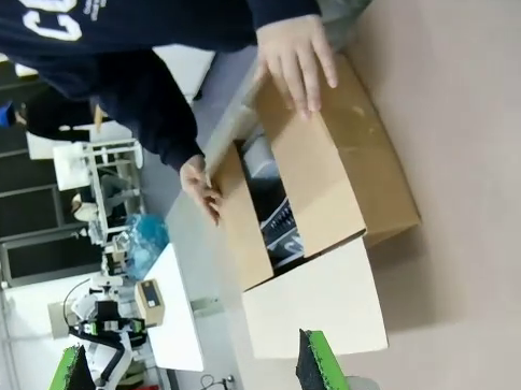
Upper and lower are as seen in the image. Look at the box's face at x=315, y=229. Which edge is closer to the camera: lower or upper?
upper

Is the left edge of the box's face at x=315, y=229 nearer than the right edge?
nope

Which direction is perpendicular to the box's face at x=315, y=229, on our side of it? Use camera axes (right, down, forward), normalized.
x=-0.86, y=0.07, z=-0.50

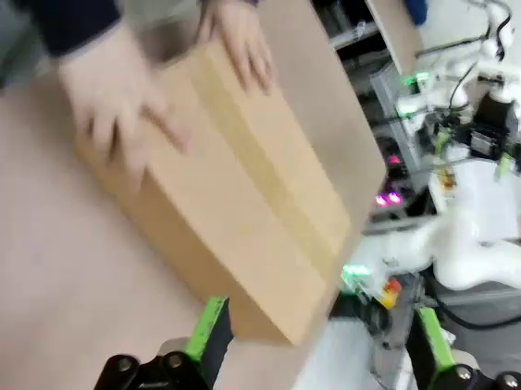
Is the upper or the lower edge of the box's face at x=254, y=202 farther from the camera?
upper

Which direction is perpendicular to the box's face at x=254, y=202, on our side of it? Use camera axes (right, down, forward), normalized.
x=0.71, y=-0.20, z=-0.68

